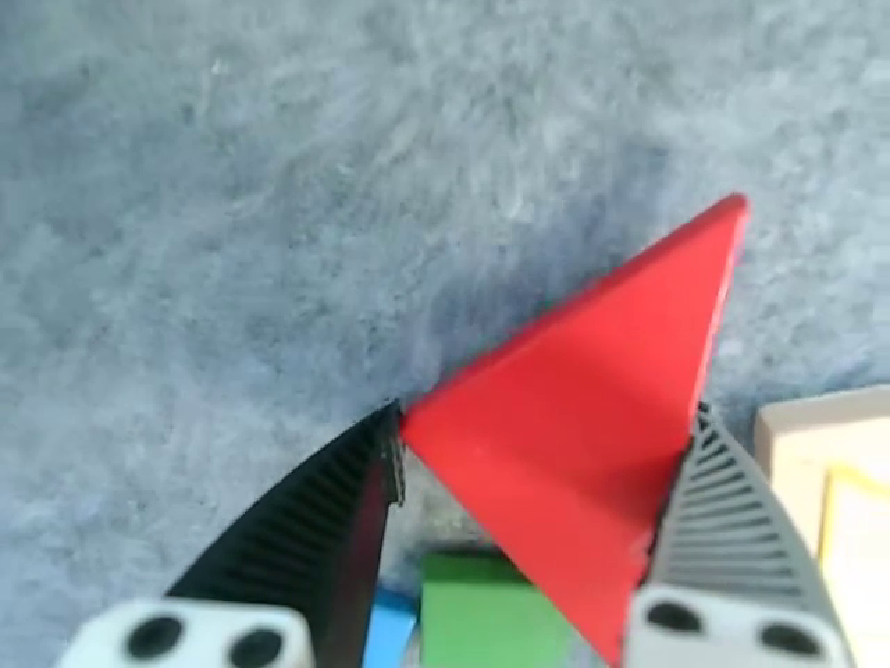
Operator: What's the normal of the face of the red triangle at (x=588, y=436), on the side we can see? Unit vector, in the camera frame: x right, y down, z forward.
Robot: x=-0.21, y=0.49, z=-0.85
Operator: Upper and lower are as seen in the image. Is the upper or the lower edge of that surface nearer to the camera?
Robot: The upper edge.
